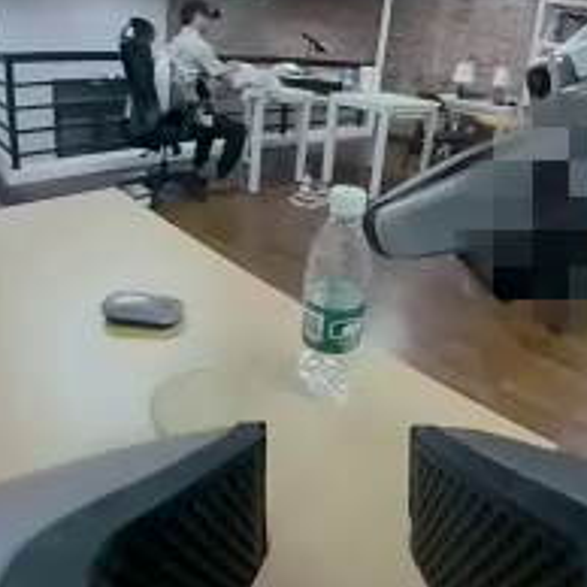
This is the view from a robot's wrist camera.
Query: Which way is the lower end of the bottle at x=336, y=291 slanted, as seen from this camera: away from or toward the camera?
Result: Away from the camera
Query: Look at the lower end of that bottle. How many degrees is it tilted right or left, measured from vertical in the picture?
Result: 7° left
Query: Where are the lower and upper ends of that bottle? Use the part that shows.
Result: x=322, y=398 and x=349, y=186
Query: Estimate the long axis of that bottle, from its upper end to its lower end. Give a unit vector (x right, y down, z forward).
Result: x=-0.09, y=0.92, z=0.39
